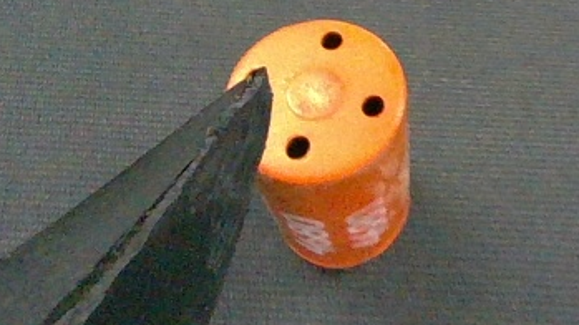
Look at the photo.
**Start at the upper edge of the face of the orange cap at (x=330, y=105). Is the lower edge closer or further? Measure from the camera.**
closer

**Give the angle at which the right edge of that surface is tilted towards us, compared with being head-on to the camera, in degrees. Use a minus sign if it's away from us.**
8

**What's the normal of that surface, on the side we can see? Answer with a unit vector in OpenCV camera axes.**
(-0.17, -0.37, -0.91)

